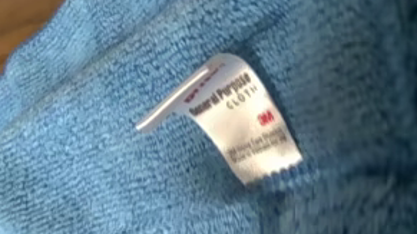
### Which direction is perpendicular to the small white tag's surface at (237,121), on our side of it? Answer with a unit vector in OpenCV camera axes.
(-0.60, 0.24, -0.76)

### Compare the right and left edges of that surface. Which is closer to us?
Right

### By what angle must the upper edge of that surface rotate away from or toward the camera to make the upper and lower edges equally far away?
Turn it 17 degrees away from the camera

